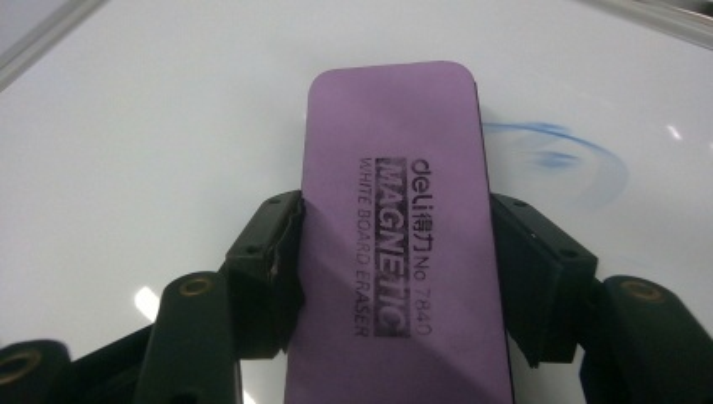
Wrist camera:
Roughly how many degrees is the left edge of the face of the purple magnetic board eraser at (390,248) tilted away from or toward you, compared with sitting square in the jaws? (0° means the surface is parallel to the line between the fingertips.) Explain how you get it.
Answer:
Normal (right, down, forward): x=-0.13, y=-0.28, z=-0.95
Line between the fingertips: x=1.00, y=0.01, z=0.01
Result: 8 degrees away.
